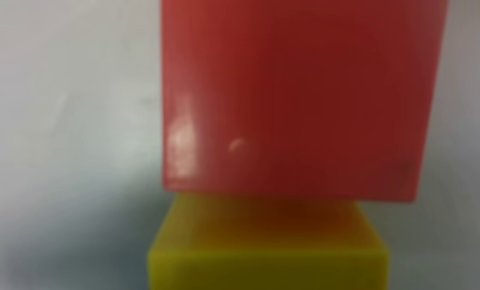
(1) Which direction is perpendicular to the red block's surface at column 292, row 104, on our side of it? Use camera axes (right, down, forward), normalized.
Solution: [-0.02, 0.14, -0.99]
